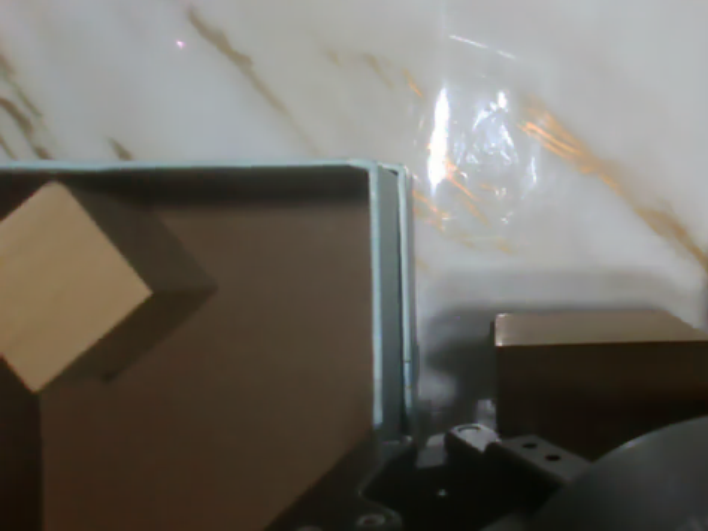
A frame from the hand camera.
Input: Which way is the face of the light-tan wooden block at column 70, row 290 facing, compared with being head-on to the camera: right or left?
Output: left
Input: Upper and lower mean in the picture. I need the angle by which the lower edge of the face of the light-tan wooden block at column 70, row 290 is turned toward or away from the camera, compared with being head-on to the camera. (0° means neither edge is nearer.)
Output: away by 2°
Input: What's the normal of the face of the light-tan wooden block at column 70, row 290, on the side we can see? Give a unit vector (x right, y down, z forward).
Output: x=-0.22, y=0.00, z=-0.98
